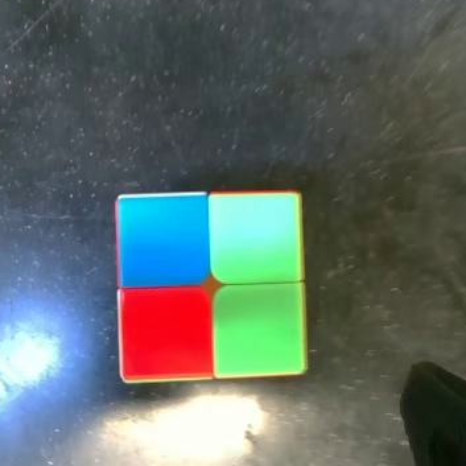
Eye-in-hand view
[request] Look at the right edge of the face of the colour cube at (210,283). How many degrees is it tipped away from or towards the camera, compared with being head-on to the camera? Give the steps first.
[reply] Normal (right, down, forward): [0.09, 0.01, -1.00]
Result: away by 2°
